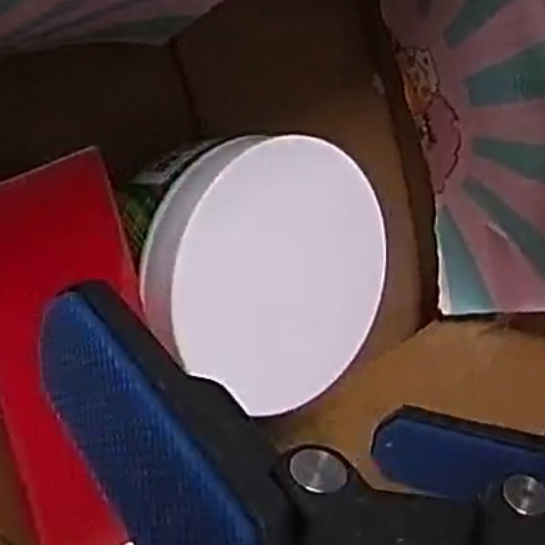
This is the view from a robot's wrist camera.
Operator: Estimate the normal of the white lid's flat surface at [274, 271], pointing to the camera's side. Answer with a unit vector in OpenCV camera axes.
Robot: x=0.56, y=0.11, z=-0.82
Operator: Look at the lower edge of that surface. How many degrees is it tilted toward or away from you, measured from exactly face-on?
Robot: away by 7 degrees
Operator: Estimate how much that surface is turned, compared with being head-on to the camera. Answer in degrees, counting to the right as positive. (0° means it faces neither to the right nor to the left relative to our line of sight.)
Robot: 35
